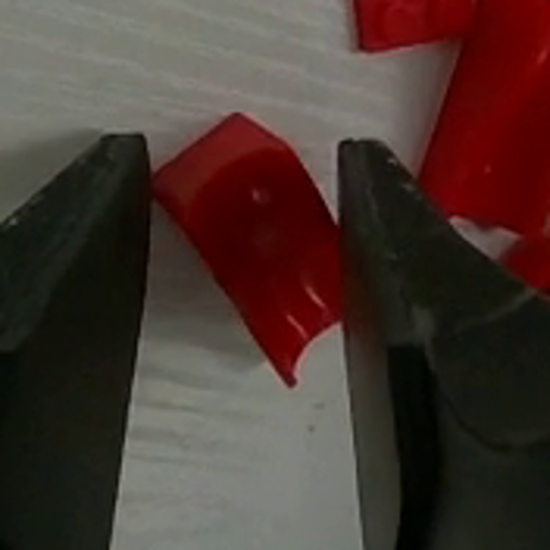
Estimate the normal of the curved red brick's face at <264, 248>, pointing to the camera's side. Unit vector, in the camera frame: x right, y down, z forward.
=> (0.27, 0.30, -0.91)
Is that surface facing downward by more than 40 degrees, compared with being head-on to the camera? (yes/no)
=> No
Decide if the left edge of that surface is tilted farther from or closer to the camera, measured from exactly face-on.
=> Closer
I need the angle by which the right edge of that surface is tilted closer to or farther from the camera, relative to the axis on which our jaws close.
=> Farther by 17 degrees
